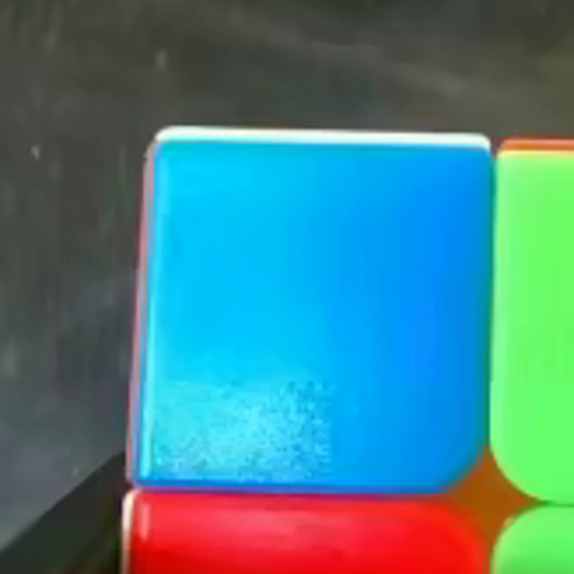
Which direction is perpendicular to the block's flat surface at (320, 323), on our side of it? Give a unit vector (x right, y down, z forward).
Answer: (-0.14, -0.08, -0.99)
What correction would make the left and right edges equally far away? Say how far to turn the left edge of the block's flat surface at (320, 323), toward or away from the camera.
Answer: turn it toward the camera by 7 deg
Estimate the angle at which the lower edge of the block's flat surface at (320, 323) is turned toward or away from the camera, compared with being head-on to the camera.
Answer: toward the camera by 3 deg
